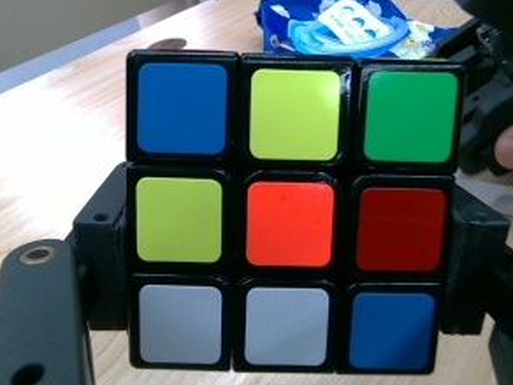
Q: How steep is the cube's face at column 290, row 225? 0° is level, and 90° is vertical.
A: 58 deg
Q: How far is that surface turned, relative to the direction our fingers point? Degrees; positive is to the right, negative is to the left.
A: -4
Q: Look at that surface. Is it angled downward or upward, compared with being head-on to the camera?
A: downward
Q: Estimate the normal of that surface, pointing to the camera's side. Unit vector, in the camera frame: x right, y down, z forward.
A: (0.01, 0.19, -0.98)
